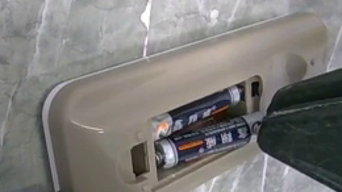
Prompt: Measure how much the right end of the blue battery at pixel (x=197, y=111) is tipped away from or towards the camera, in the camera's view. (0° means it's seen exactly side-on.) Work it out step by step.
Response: Ends: right (x=244, y=90); left (x=151, y=132)
Axis, left to right (right, down, forward): (0.71, -0.28, 0.65)
Result: 43° away.

